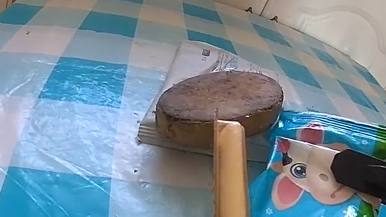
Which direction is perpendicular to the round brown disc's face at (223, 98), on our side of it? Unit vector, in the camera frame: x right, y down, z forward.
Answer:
x=0.04, y=-0.88, z=-0.47
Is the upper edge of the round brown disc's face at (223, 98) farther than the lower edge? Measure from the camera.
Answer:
yes
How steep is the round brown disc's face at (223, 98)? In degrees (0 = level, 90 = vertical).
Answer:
17°
